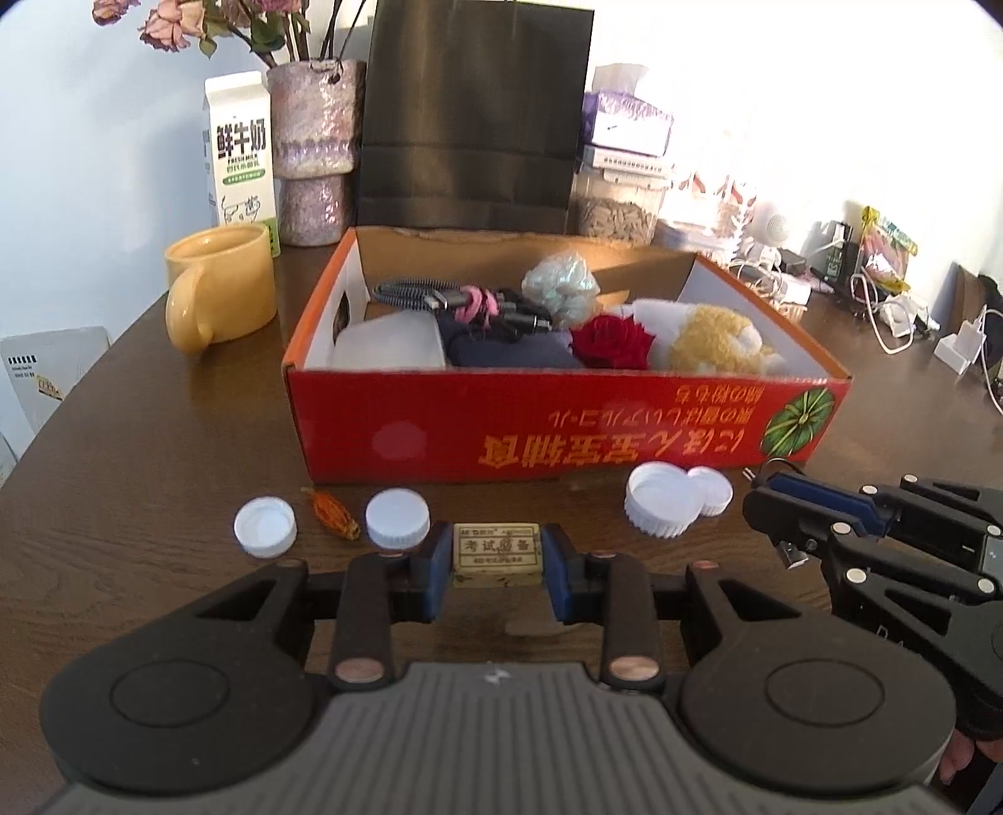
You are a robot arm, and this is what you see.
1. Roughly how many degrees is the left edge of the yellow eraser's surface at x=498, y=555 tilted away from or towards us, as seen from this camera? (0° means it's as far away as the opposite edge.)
0°.
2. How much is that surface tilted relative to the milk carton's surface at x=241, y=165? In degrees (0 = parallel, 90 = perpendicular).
82°.
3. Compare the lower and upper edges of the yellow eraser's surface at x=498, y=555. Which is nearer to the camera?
Lower.
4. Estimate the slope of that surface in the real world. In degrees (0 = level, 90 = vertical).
16°.
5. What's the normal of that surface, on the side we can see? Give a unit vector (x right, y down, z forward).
[0.00, -0.63, -0.78]
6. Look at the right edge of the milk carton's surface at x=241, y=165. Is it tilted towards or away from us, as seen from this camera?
Away.
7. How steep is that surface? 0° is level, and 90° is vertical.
89°.
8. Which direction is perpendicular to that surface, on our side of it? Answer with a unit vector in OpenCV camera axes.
[0.68, 0.47, -0.56]
